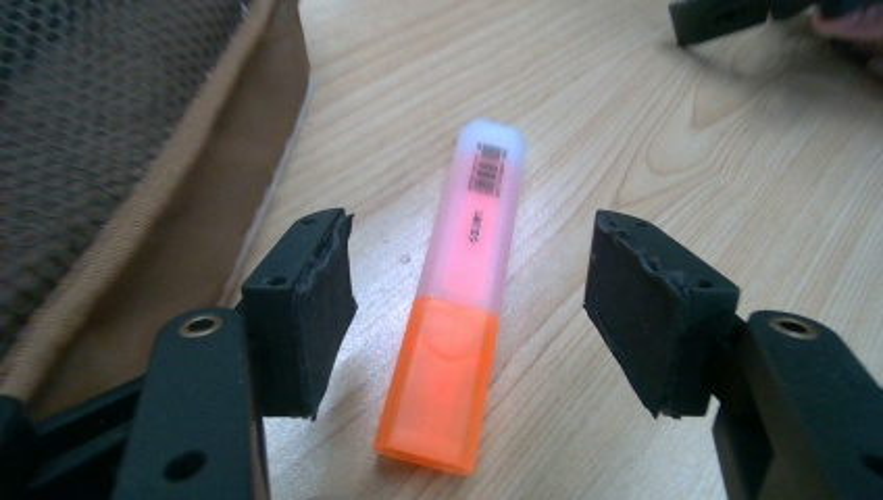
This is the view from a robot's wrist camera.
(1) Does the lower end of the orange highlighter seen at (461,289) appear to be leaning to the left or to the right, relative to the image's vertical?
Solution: To the left.
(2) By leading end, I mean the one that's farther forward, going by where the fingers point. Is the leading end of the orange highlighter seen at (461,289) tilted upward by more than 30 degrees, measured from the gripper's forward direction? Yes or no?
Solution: Yes.
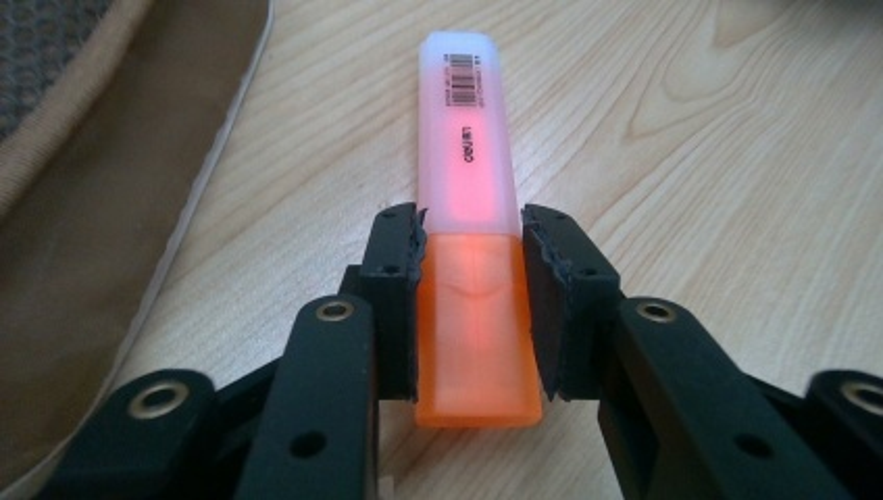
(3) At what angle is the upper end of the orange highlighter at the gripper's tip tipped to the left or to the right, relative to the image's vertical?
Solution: To the left by 4 degrees.
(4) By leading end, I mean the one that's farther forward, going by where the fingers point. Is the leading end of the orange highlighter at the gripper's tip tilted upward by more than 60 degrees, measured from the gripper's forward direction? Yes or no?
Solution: No.
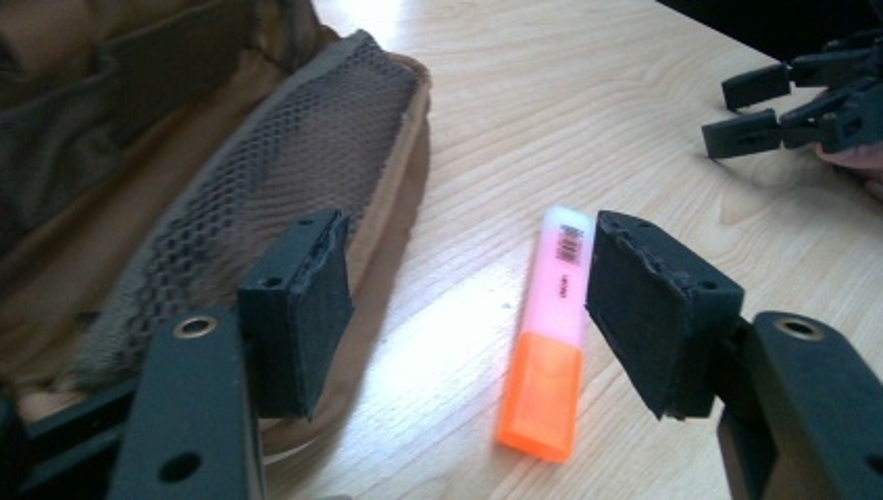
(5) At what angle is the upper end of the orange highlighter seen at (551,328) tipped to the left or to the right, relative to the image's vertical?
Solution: To the right by 8 degrees.
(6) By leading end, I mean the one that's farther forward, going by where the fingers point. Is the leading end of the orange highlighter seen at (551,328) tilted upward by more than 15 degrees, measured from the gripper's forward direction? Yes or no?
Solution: Yes.
